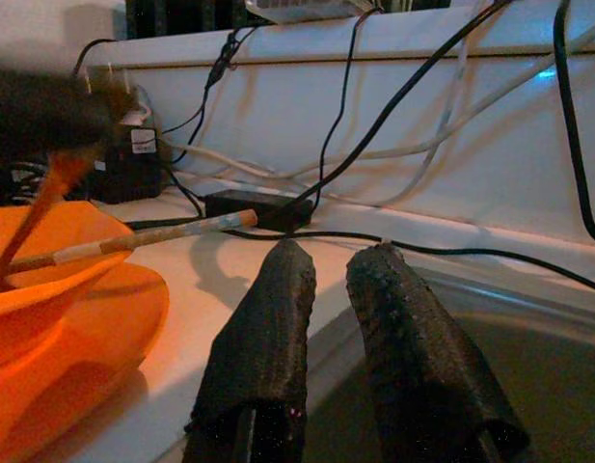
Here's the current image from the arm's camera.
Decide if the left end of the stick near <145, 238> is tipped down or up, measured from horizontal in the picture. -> down
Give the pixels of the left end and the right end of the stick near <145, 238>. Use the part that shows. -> <6, 267> and <256, 215>
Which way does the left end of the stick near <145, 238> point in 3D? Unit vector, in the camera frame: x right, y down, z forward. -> [-0.98, 0.21, -0.02]
